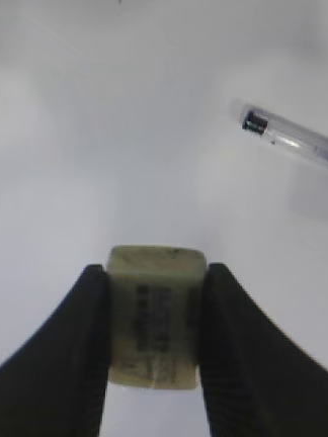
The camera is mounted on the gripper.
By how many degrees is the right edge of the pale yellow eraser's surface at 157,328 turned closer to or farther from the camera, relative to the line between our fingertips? 4 deg closer to the camera
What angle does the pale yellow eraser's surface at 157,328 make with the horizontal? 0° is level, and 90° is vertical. 13 deg
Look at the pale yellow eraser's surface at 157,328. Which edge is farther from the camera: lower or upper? the lower edge
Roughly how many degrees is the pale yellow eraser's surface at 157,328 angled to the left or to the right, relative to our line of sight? 3 deg to the left
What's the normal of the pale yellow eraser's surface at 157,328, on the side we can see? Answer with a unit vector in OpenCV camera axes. [-0.03, 0.46, -0.89]
